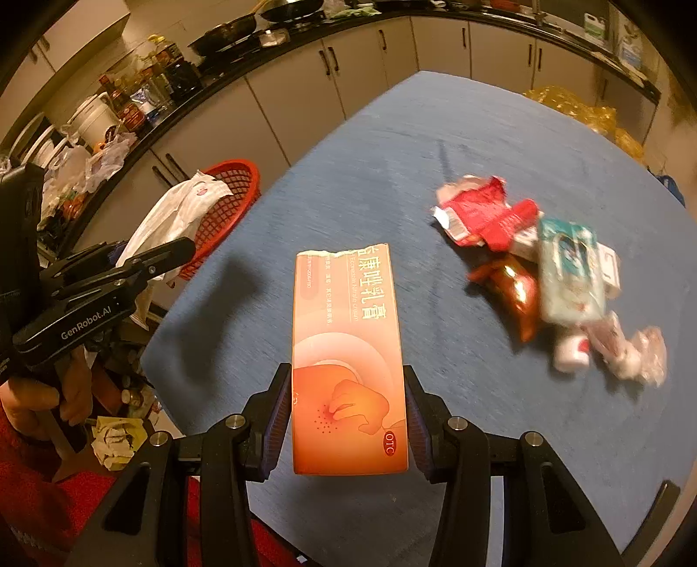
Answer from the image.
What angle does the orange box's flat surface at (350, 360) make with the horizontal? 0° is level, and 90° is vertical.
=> 2 deg
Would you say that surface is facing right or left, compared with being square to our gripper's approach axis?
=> left
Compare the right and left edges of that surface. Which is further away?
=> the left edge
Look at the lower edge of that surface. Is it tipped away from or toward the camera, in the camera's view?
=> toward the camera
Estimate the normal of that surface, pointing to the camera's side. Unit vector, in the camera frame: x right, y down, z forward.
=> x=-0.17, y=-0.45, z=-0.88
